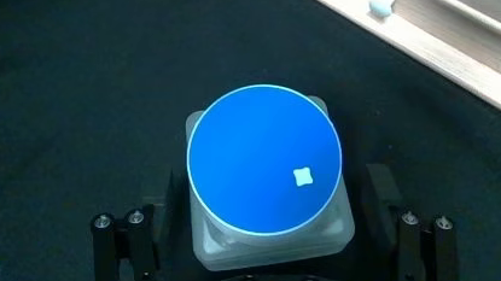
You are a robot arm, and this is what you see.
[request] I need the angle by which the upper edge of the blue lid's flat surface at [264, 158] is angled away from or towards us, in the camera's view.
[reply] away by 19°
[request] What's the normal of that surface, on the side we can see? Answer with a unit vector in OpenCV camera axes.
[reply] x=-0.02, y=-0.36, z=-0.93
